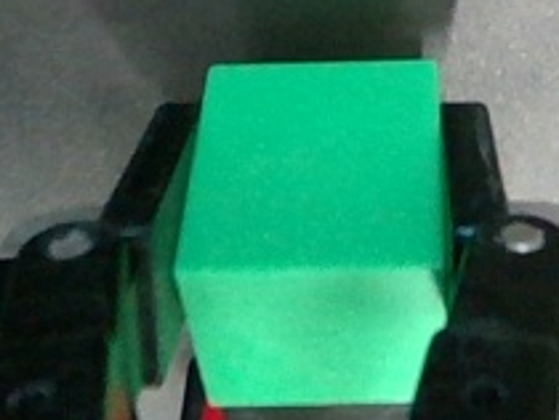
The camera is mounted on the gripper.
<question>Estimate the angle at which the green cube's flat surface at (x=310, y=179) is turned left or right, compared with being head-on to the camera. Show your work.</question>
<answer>Normal (right, down, forward): [-0.09, -0.55, -0.83]
Result: left by 5 degrees</answer>
